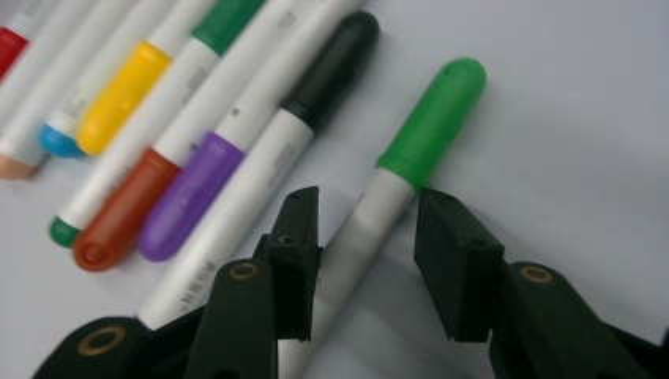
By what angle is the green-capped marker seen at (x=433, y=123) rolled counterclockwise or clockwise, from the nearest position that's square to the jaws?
34° clockwise
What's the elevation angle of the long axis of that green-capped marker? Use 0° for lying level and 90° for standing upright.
2°
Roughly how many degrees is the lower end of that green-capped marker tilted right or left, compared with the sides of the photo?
32° left
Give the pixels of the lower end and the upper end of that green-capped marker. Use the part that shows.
(x=398, y=179) and (x=474, y=59)
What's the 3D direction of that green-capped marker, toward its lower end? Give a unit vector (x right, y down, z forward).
(-0.54, 0.84, -0.07)
